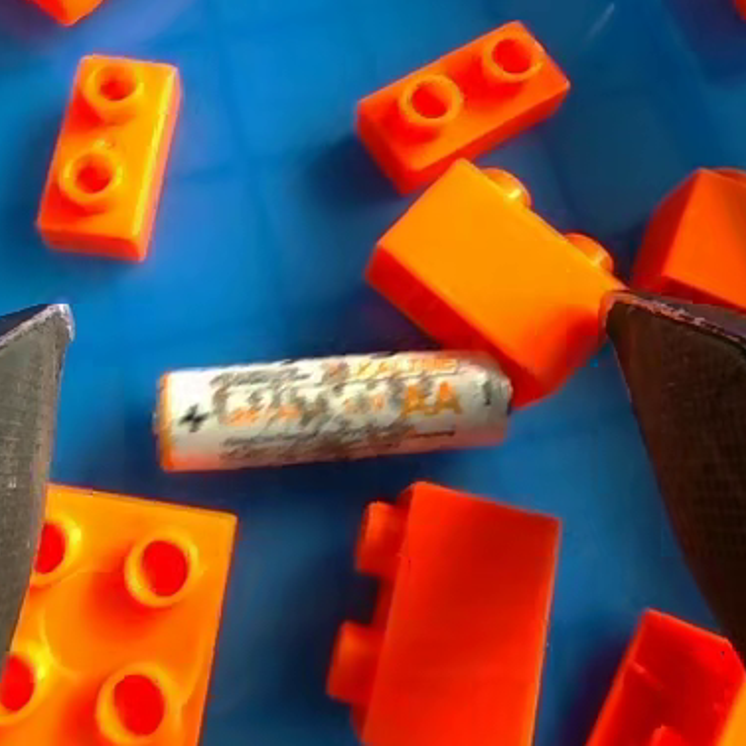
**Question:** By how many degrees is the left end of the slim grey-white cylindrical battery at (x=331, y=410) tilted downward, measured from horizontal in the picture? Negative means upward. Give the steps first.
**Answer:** Ends: left (x=154, y=424); right (x=511, y=396)
Result: 4

